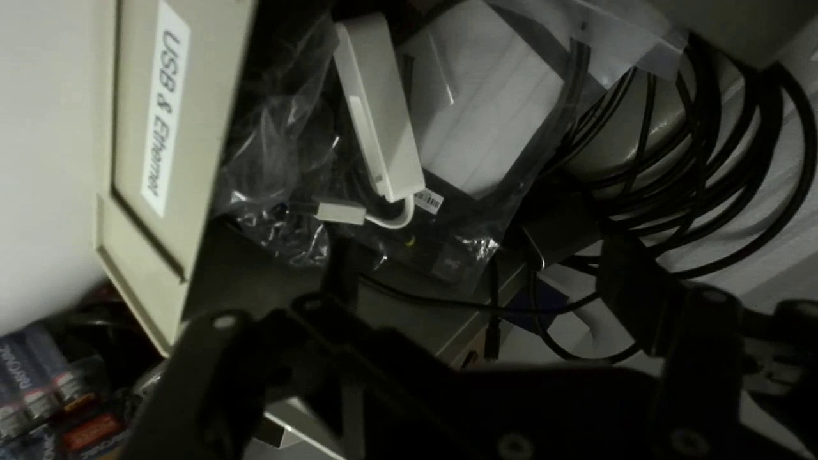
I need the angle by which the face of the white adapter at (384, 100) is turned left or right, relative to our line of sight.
34° right
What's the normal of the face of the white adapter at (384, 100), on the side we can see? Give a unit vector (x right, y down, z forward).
[0.60, 0.32, -0.73]
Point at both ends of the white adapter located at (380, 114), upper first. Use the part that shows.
(356, 18) and (402, 202)
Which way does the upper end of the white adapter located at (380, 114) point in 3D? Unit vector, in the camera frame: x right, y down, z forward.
[-0.21, -0.82, -0.53]
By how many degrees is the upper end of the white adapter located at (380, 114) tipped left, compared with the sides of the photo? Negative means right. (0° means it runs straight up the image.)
14
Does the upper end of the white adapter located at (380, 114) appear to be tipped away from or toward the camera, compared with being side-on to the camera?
Toward the camera
